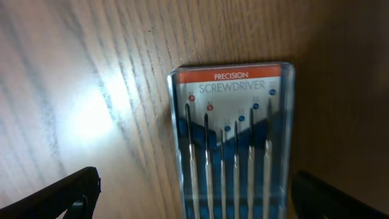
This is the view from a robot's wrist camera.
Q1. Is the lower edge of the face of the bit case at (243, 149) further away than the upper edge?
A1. Yes.

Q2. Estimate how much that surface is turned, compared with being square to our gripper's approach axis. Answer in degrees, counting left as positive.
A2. 1

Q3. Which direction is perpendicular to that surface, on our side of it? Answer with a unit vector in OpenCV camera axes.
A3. x=-0.03, y=0.23, z=-0.97

